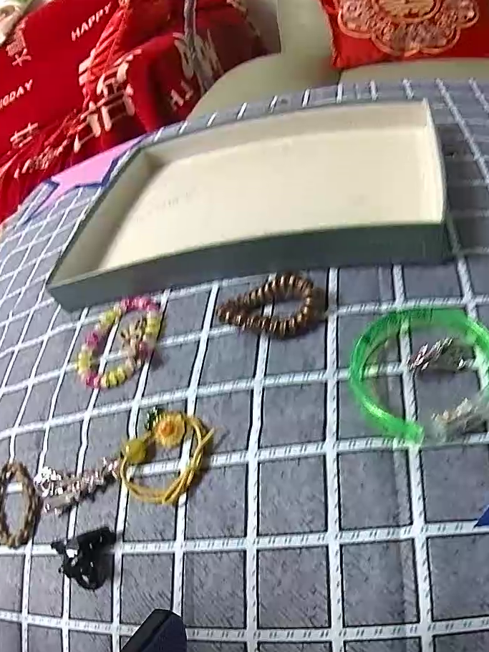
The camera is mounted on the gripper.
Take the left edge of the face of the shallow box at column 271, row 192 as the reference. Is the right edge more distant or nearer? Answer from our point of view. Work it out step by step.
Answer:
Normal (right, down, forward): (-0.33, -0.62, -0.72)
Result: nearer
